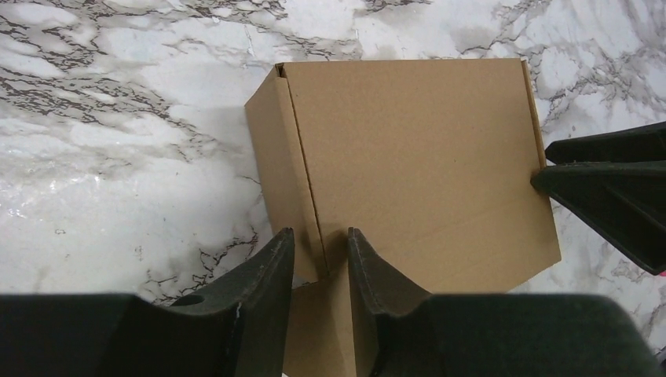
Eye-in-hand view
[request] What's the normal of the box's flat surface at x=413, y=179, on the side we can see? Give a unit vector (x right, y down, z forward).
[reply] x=0.47, y=-0.08, z=-0.88
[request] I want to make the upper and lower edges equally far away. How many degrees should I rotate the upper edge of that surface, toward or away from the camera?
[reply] turn it 7° toward the camera
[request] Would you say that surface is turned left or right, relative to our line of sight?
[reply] right
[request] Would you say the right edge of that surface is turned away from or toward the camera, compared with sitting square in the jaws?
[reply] away
